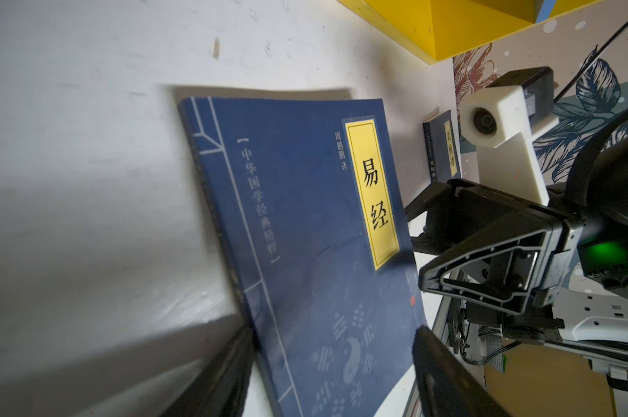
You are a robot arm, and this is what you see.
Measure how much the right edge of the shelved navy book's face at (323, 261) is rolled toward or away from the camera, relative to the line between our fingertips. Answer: 45° away
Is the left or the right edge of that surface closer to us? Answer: left
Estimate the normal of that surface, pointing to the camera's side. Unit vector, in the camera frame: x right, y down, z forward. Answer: [0.66, -0.03, -0.75]
